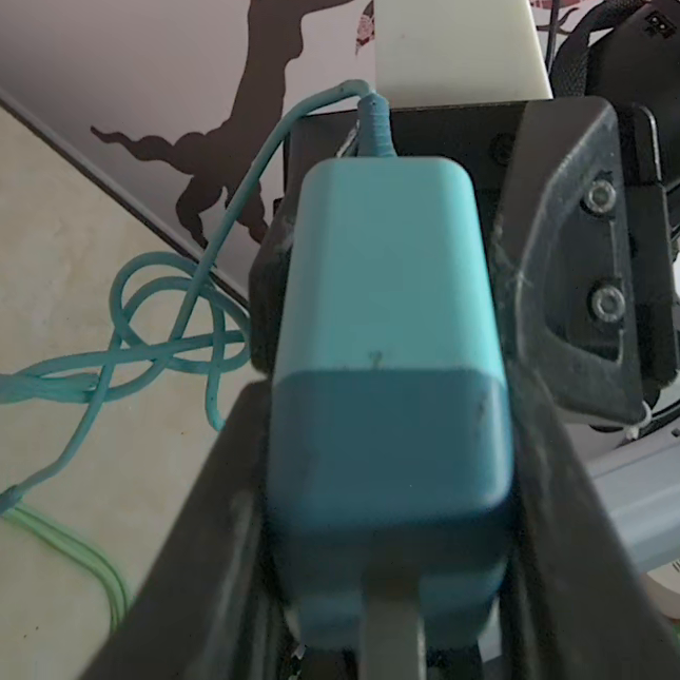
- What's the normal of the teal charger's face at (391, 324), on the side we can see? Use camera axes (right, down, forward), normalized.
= (-0.03, -0.53, -0.85)
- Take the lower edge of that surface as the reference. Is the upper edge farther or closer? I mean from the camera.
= farther
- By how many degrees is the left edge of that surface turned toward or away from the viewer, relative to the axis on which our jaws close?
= 0 degrees
